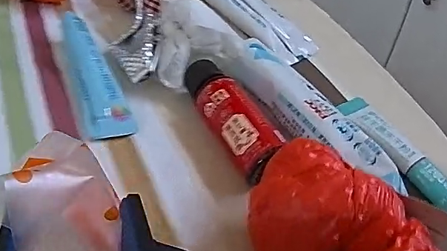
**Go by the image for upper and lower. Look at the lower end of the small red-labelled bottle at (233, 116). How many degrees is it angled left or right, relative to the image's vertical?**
37° right.

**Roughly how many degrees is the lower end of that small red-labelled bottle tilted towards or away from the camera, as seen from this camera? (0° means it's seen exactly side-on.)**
40° towards.

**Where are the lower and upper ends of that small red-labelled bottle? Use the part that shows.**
(272, 170) and (192, 63)

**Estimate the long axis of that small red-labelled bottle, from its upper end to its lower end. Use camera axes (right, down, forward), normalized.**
(0.46, 0.63, -0.63)

